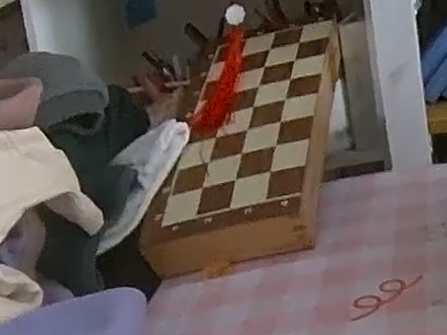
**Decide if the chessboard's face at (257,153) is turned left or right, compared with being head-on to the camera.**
Left

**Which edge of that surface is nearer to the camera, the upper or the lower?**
Lower

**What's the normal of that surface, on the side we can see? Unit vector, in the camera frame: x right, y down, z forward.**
(-0.37, -0.69, -0.62)

